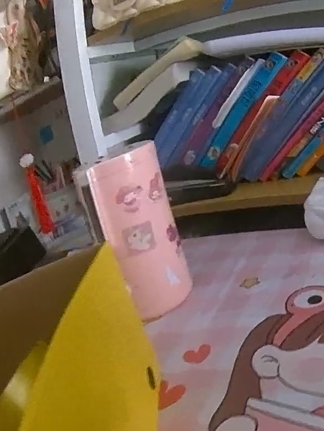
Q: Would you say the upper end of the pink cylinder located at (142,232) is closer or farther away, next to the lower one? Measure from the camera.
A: Closer
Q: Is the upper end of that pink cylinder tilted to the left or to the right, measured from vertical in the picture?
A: To the left
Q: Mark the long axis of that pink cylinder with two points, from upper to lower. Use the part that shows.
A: (117,153) and (172,311)
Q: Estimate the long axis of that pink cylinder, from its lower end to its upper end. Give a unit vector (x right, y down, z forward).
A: x=-0.33, y=-0.91, z=-0.24
